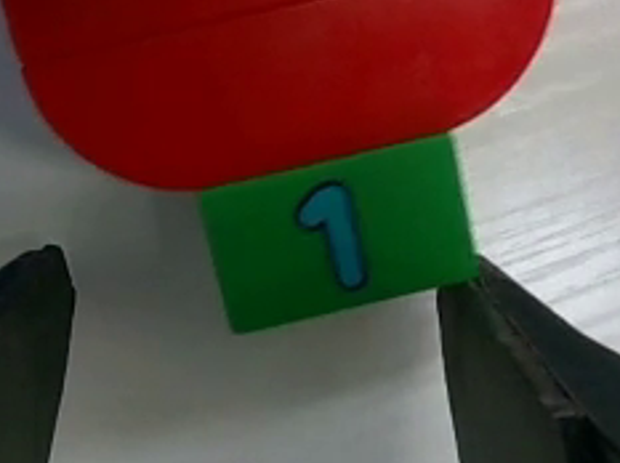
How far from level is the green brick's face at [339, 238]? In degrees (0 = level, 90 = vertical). 2°.
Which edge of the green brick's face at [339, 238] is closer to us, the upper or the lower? Upper.
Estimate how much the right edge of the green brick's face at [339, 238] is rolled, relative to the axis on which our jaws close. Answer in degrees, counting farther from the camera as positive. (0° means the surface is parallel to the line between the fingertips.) 5
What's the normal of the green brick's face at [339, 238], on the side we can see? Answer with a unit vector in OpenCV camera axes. (0.10, 0.33, -0.94)
